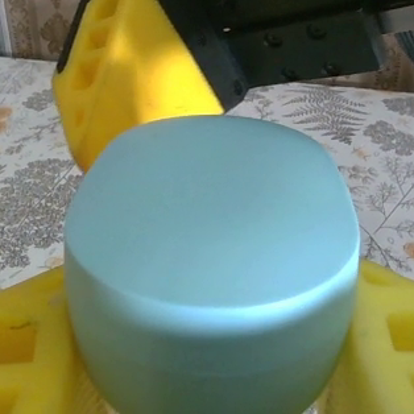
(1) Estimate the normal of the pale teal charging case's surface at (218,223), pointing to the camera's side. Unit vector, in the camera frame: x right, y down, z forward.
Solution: [0.00, -0.73, -0.68]
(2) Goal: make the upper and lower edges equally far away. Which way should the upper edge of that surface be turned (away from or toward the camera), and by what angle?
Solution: turn it toward the camera by 45 deg
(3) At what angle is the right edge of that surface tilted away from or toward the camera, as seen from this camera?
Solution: away by 1 deg
